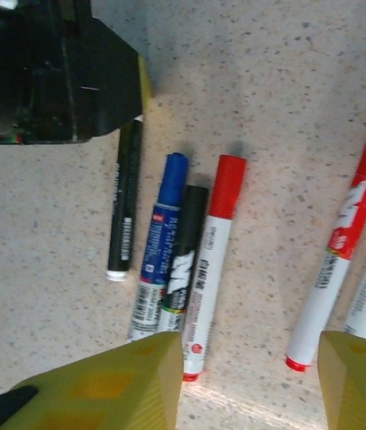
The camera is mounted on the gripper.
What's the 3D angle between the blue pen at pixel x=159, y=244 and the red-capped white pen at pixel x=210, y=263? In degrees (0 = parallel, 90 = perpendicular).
2°.
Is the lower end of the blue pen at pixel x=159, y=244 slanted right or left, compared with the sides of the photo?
Left.
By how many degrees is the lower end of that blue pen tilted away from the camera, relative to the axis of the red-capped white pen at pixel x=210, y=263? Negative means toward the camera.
-2
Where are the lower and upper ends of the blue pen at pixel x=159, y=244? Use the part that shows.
x=138, y=341 and x=179, y=153
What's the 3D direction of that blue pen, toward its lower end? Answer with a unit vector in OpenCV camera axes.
(-0.21, 0.98, 0.04)
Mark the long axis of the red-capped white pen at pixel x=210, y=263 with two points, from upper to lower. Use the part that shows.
x=232, y=155 and x=186, y=381
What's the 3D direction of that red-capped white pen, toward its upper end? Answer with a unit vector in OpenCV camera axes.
(0.19, -0.98, -0.08)
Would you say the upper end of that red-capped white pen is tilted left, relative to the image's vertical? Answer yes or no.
No.
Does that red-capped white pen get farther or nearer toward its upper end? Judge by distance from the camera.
Nearer.
